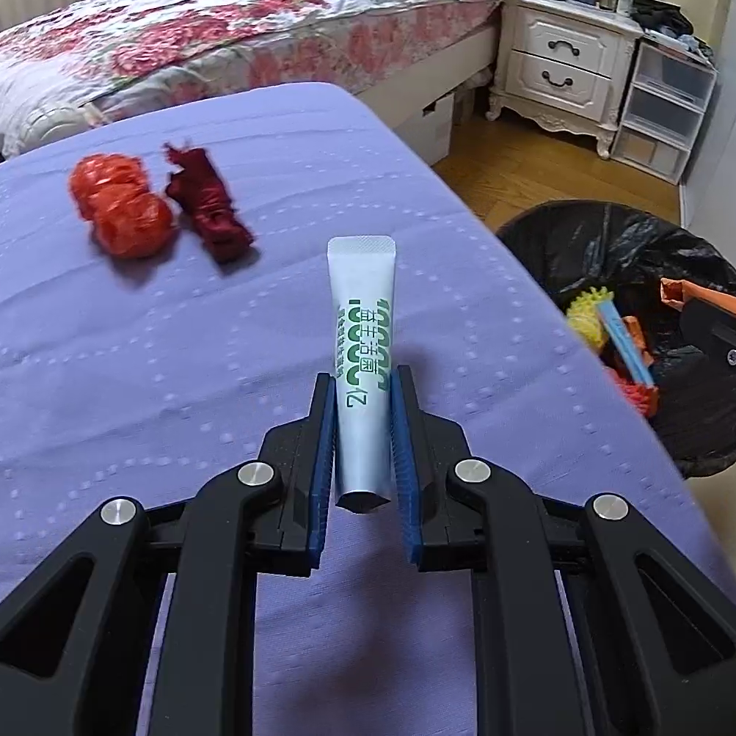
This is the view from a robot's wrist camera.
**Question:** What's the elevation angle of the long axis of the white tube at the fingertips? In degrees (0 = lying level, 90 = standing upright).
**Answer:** 5 degrees

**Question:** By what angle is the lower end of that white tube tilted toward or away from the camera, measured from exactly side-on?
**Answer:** 30 degrees toward the camera

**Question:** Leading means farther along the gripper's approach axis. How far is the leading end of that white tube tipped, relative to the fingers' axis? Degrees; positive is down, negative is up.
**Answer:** -35

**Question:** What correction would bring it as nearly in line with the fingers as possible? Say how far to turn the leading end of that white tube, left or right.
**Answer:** turn it 1 degree right

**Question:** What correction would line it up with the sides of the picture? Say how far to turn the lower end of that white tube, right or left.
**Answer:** turn it 1 degree left

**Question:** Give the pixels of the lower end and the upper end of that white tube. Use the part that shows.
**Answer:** x=366, y=512 and x=362, y=236

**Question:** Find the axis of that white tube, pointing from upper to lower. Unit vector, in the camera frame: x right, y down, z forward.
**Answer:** (0.02, 0.88, -0.47)

